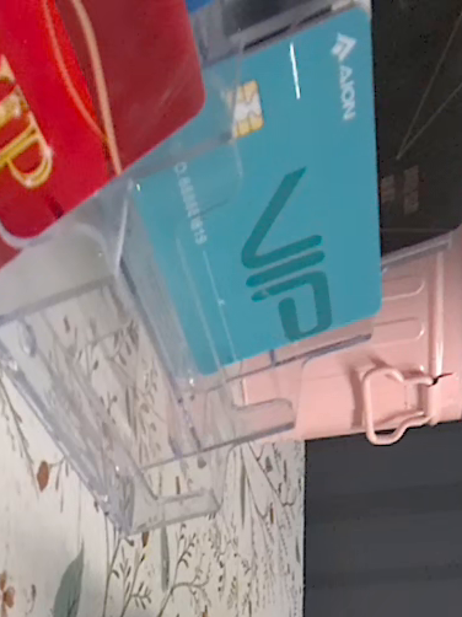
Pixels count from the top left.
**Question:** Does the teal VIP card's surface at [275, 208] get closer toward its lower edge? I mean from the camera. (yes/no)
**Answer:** No

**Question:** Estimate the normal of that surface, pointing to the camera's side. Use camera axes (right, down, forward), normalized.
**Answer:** x=0.18, y=0.75, z=-0.64

